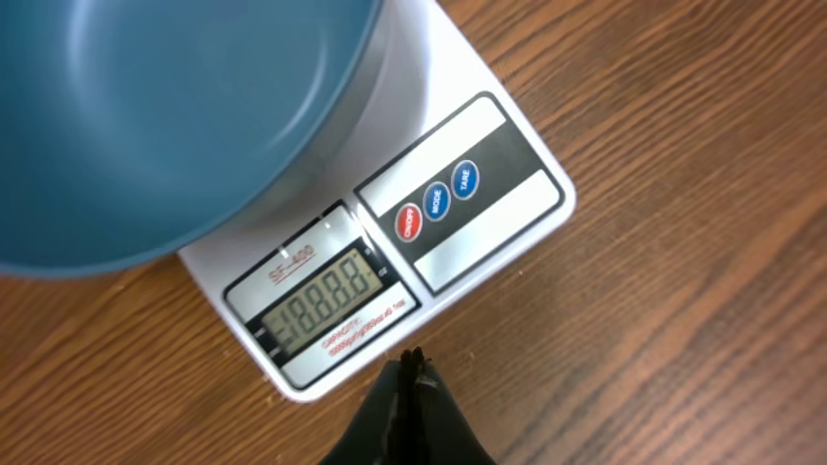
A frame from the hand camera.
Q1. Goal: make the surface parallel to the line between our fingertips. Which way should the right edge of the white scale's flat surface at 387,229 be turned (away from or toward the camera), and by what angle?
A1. Turn it away from the camera by 4°

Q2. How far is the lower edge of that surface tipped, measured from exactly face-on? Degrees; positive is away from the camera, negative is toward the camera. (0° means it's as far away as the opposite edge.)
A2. 3

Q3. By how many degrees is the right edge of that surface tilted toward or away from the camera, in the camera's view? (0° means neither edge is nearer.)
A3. Toward the camera by 7°

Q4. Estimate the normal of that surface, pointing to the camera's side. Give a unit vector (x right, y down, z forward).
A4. x=-0.07, y=0.06, z=-1.00

